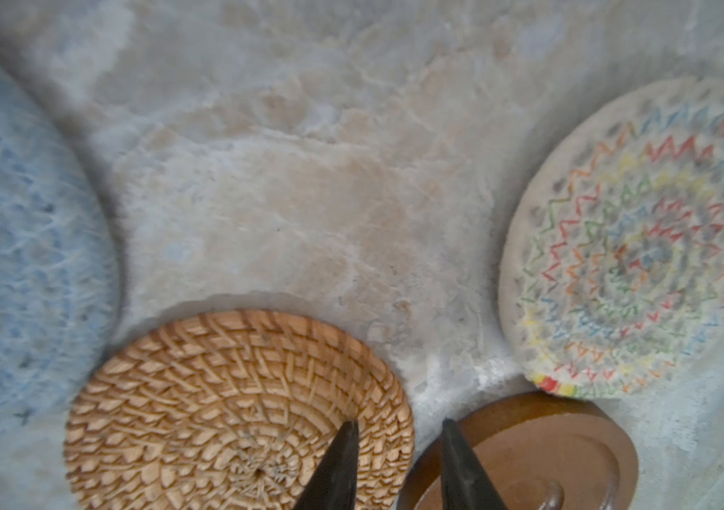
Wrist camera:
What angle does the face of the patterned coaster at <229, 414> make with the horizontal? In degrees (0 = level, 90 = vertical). 1°
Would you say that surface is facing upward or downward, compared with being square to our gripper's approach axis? up
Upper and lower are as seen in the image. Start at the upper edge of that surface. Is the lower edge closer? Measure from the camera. no
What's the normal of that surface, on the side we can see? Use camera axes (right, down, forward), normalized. x=0.08, y=0.25, z=-0.96
